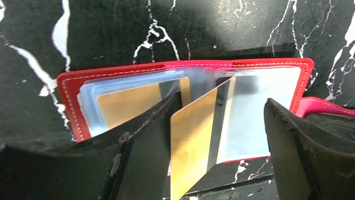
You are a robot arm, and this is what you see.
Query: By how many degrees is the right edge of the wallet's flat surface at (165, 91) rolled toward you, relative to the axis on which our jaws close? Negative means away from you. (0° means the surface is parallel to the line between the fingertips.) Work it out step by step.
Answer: Normal (right, down, forward): (0.12, 0.58, -0.81)
Line between the fingertips: (0.98, 0.01, -0.19)
Result: -16
